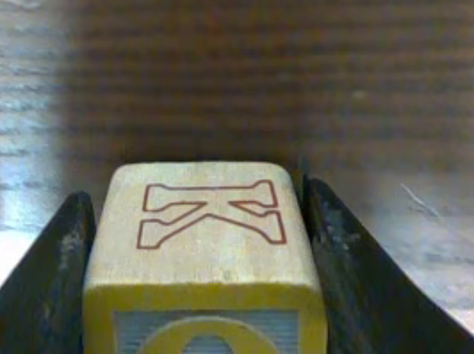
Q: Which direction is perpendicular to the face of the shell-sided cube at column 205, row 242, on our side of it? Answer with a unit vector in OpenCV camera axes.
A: x=0.00, y=-0.85, z=-0.53
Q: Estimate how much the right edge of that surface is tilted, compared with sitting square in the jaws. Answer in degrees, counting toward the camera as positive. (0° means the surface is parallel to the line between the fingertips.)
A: 2
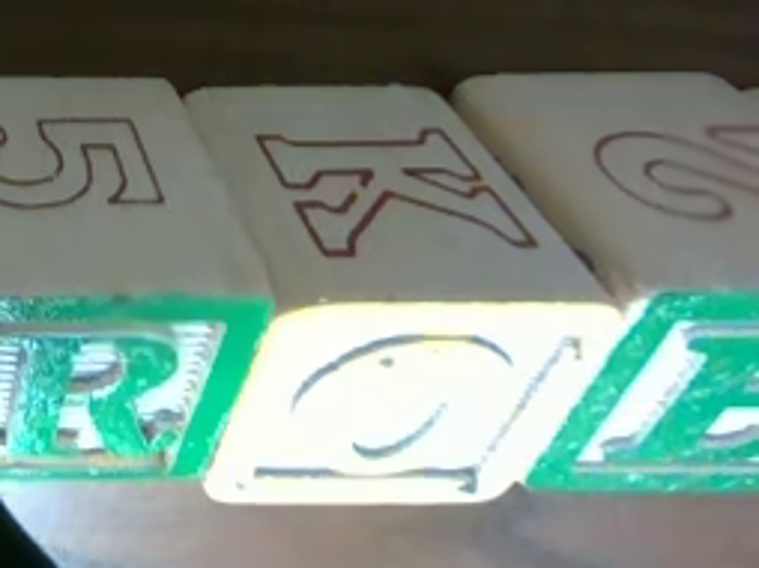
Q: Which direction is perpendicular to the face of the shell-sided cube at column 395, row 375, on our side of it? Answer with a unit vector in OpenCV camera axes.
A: x=0.38, y=0.74, z=-0.56
